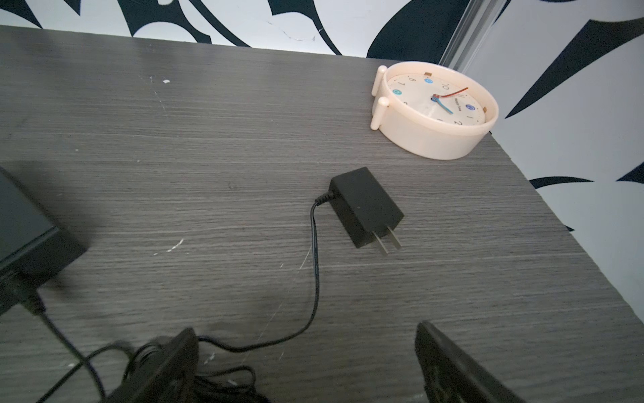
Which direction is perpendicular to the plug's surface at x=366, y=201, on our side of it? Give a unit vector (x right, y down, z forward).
x=0.18, y=-0.61, z=-0.77
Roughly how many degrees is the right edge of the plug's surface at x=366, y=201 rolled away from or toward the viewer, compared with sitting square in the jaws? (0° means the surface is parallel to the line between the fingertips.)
7° away from the viewer
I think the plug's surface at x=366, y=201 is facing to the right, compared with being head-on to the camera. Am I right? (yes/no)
Yes
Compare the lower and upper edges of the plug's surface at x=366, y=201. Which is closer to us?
The lower edge
